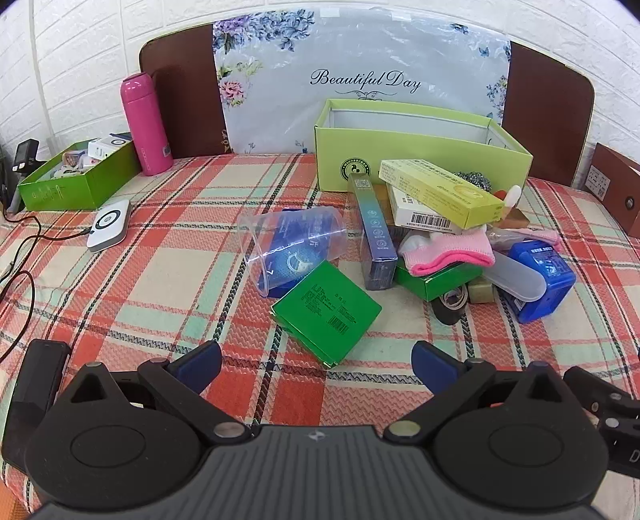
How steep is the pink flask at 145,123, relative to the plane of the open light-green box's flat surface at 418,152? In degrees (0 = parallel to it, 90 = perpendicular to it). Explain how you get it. Ends: lower 161,172; upper 132,74
Axis, upper to lower (right, down, forward): (0.04, 0.70, 0.71)
Other normal: (-0.13, 0.69, -0.71)
Result: 1 degree.
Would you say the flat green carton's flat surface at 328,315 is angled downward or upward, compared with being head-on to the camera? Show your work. Normal (right, down, forward): (0.22, -0.52, -0.82)
Result: Up.
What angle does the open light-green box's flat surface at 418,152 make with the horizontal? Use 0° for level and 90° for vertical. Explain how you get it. Normal (right, down, forward): (-0.13, 0.69, -0.71)
Up: (-0.01, -0.73, -0.69)
Result: 89 degrees.
